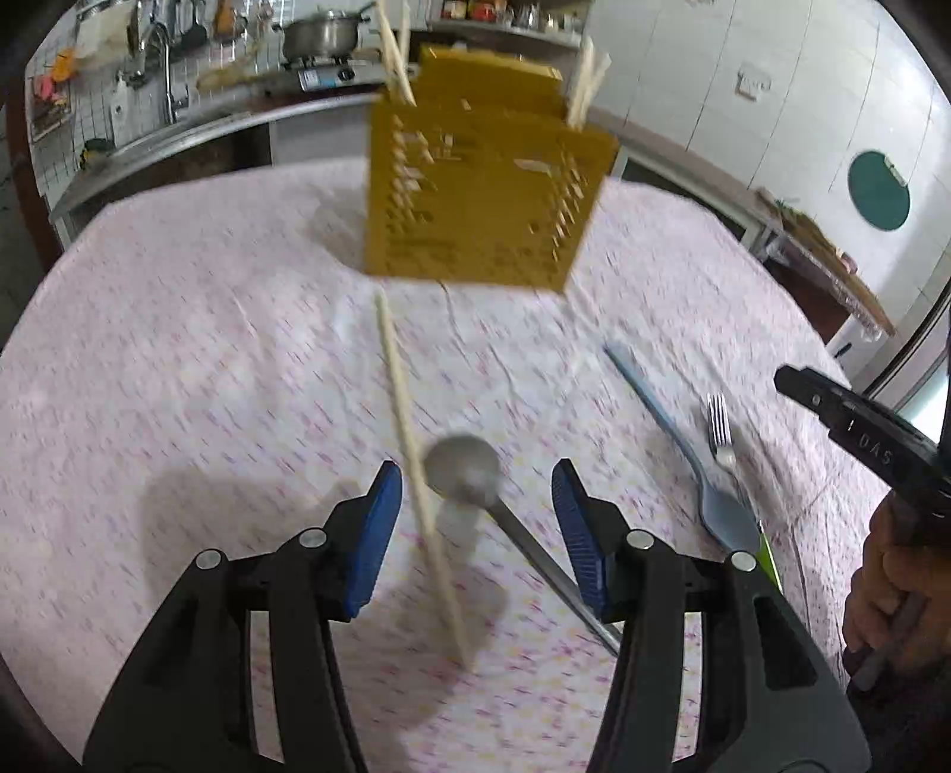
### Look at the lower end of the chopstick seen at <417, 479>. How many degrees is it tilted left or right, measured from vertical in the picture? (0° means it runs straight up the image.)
13° right

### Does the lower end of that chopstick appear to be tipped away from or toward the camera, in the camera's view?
Toward the camera

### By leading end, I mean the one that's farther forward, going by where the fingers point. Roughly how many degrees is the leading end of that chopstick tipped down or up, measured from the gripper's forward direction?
40° up

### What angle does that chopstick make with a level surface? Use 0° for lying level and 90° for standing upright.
0°

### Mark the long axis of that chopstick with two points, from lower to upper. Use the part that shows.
<468, 663> and <381, 289>

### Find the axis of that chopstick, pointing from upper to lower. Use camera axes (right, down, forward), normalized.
[0.27, 0.80, -0.53]

